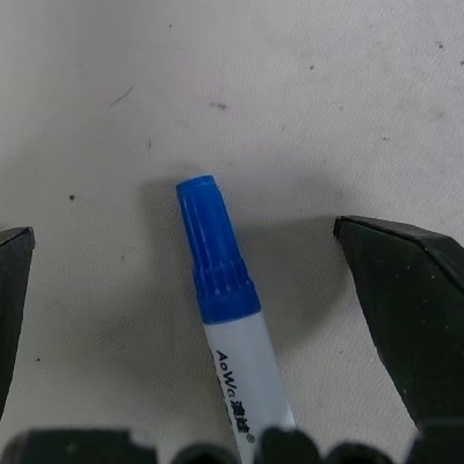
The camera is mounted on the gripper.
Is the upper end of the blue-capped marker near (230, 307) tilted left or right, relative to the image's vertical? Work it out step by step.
Ends: upper (194, 178); lower (272, 459)
Result: Left.
